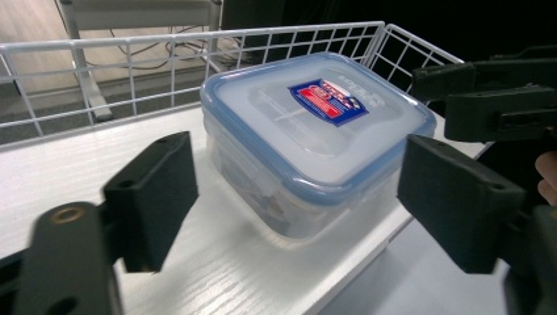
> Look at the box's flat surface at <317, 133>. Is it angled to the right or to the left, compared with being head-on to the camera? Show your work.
Normal (right, down, forward): x=0.21, y=-0.67, z=-0.71
Result: right
